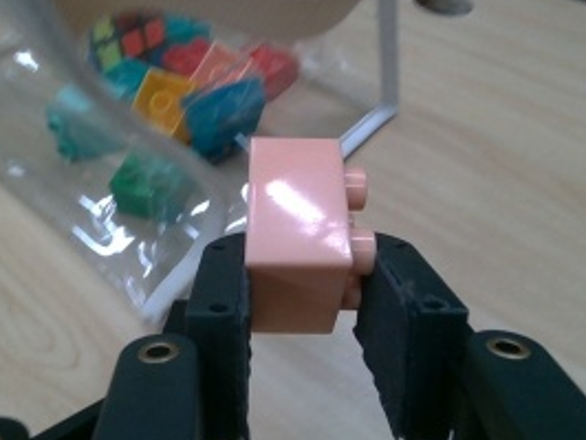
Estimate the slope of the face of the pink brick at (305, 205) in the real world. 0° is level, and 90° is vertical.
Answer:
6°
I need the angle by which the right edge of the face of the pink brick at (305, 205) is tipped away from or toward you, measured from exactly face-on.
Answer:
0°
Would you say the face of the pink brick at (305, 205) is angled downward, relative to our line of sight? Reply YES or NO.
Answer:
NO
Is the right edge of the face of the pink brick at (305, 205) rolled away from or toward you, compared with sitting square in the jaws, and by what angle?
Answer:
4° toward
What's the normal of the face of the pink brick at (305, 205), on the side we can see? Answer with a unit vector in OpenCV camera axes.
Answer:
x=-0.02, y=-0.62, z=-0.78
